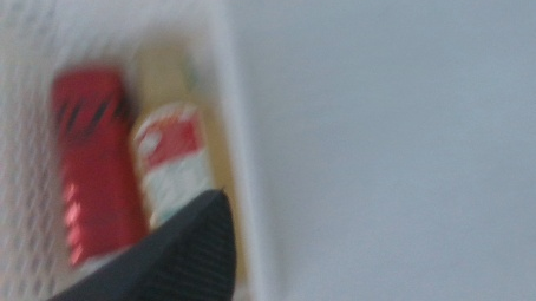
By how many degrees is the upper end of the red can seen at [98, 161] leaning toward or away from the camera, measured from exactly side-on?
19 degrees away
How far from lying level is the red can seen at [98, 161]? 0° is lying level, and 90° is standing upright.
3 degrees
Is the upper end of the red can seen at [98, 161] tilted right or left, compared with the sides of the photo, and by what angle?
7 degrees left
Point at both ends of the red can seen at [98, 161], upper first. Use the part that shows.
[87, 66] and [110, 257]
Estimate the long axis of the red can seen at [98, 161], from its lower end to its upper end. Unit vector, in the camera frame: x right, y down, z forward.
(-0.22, -0.93, 0.29)
